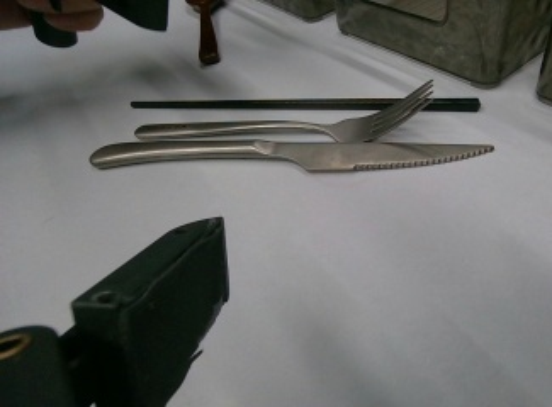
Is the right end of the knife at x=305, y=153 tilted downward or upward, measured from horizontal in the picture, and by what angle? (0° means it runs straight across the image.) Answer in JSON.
{"direction": "down", "degrees": 1}
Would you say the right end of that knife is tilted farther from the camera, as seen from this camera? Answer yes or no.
no
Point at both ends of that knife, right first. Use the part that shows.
x=492, y=158 and x=89, y=148
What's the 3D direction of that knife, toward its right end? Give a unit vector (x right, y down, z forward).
[0.92, 0.05, -0.40]
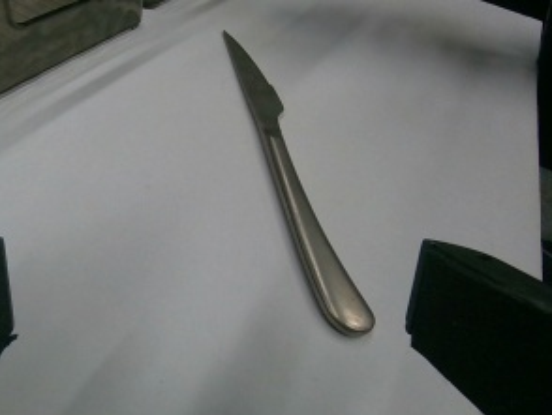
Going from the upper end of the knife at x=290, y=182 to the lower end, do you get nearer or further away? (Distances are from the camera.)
nearer
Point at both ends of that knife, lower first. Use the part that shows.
x=344, y=338 and x=234, y=27
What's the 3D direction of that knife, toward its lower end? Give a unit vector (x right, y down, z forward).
[0.22, 0.74, -0.64]
